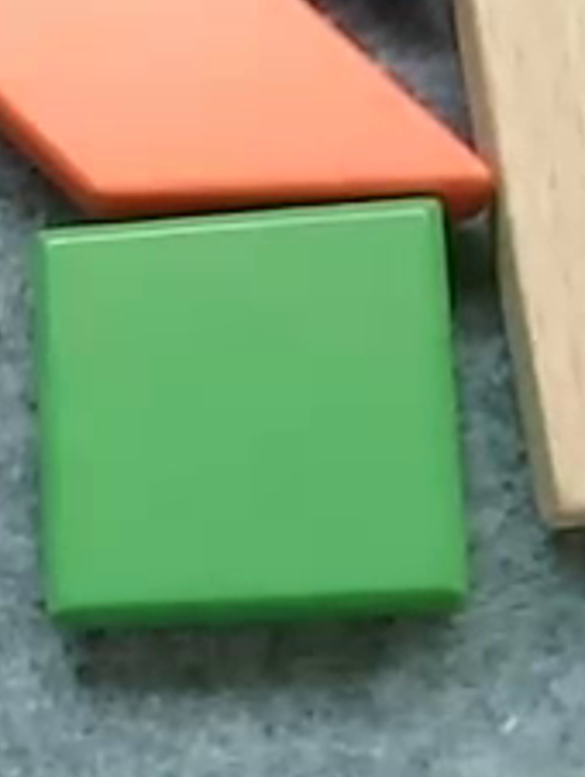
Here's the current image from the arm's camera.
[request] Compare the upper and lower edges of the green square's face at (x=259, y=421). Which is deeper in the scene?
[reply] the upper edge
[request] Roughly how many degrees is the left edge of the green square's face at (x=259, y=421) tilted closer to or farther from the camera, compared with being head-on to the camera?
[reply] farther from the camera by 1 degree
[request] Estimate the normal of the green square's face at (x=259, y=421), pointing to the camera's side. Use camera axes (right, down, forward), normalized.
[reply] (0.00, -0.26, -0.96)
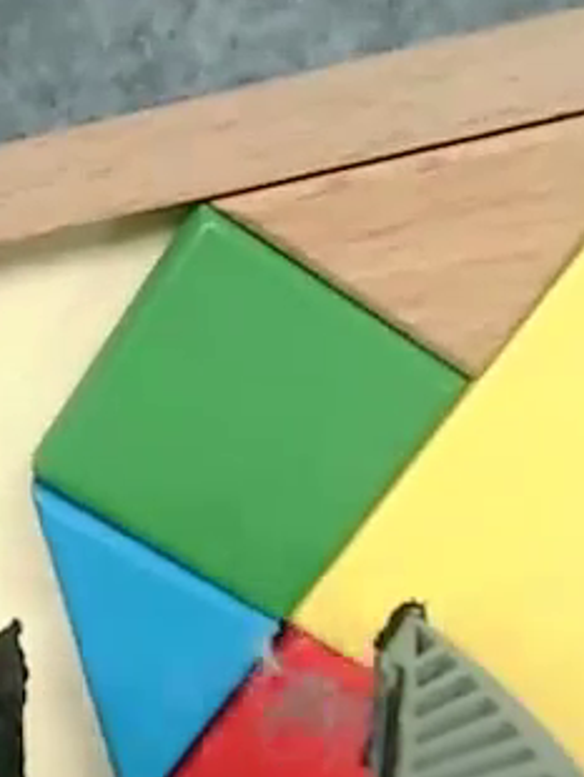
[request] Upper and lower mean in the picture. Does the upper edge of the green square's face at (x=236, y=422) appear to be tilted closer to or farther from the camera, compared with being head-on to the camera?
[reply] closer to the camera
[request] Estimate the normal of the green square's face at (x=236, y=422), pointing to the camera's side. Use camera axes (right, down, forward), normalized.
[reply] (0.15, 0.27, -0.95)
